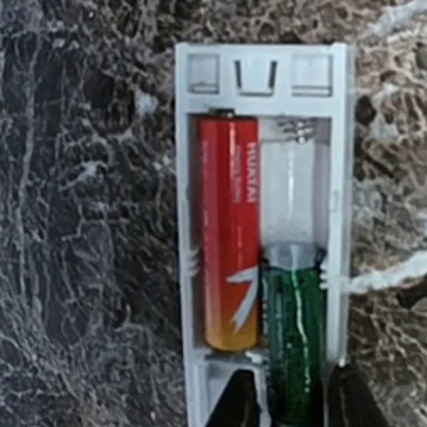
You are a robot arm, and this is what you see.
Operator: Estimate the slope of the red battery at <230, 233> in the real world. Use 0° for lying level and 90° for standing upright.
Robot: 3°
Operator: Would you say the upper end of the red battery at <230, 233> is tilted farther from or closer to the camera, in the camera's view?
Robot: closer
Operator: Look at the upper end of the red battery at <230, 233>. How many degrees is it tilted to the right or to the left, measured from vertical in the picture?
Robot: left by 1°
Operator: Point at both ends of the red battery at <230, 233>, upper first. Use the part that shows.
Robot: <228, 115> and <233, 350>
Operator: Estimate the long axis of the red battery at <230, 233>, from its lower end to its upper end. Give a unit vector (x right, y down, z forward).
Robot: x=-0.02, y=-0.97, z=-0.22
